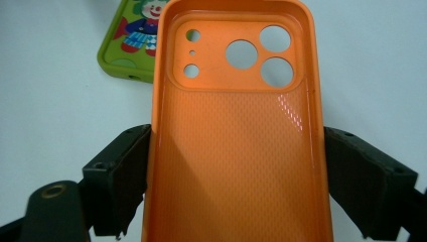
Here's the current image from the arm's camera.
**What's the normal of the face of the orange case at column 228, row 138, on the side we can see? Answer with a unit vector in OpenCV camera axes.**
(-0.01, -0.24, -0.97)

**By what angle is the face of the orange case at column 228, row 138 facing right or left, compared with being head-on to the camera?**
3 deg right

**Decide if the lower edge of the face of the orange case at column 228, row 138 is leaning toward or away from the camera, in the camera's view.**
toward

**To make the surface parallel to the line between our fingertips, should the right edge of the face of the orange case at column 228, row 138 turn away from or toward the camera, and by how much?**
turn it 1 deg away from the camera

